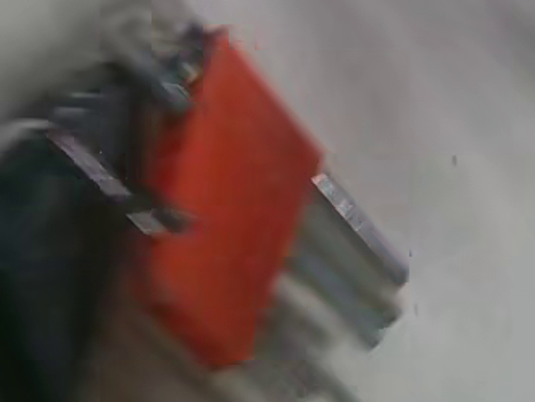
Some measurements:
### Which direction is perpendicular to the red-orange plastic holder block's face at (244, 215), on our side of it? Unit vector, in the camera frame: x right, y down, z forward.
x=0.75, y=-0.25, z=-0.61

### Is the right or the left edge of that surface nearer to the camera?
Left

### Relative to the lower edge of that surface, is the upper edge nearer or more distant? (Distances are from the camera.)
More distant

